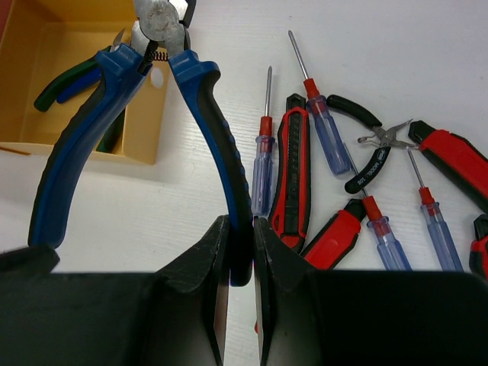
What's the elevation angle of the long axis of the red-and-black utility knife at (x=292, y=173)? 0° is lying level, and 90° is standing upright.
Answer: 1 degree.
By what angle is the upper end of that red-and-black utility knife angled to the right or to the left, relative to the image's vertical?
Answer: Right by 3 degrees.
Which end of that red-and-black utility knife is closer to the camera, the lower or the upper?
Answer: Lower.
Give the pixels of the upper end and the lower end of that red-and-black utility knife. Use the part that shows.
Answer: (x=296, y=94) and (x=288, y=251)
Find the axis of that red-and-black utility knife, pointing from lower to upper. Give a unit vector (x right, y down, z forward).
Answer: (0.07, -0.99, 0.14)
